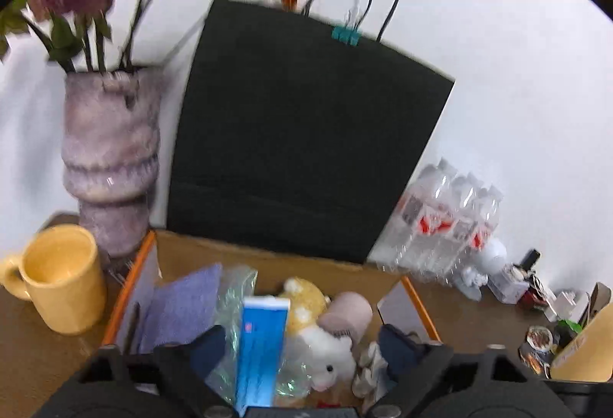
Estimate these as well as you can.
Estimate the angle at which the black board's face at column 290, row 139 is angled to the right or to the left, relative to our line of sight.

3° to the right

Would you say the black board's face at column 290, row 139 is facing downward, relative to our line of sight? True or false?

true

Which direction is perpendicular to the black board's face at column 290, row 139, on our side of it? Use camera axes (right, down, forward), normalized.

x=0.10, y=0.48, z=-0.87

